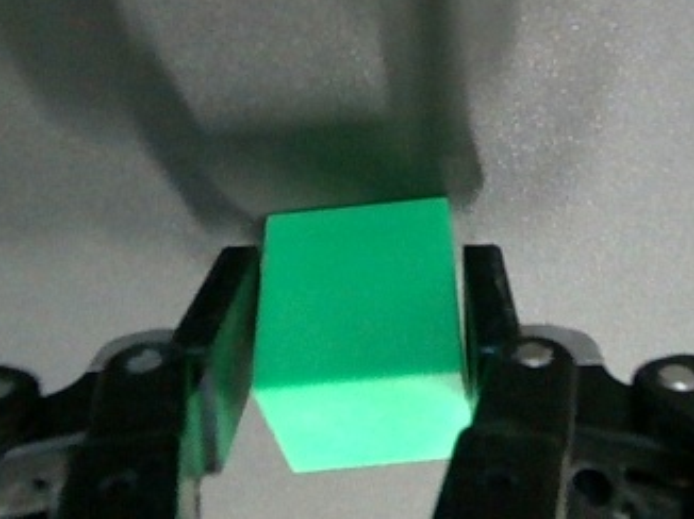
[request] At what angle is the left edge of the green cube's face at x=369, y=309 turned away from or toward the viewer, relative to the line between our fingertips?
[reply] away by 4°
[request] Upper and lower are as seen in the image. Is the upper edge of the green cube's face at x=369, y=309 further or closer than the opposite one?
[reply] further
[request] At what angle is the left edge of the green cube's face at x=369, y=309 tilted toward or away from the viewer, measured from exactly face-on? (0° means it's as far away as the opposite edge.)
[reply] away by 8°
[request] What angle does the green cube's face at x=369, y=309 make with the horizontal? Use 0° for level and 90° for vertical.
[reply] 87°
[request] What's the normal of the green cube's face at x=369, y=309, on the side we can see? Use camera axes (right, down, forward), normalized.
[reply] (-0.14, -0.50, -0.86)
